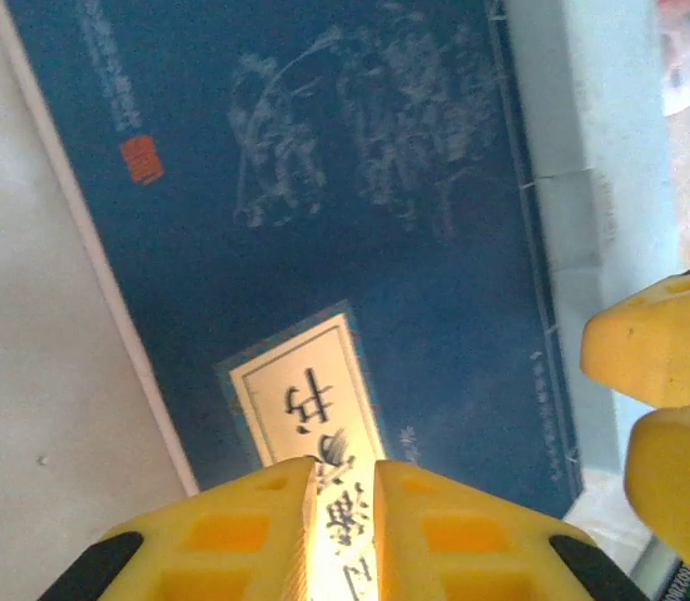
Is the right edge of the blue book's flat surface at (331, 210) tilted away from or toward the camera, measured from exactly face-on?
Away
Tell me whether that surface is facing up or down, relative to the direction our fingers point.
Up
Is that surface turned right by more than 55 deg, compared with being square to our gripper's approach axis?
No
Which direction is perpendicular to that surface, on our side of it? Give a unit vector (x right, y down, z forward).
(0.62, 0.03, -0.78)
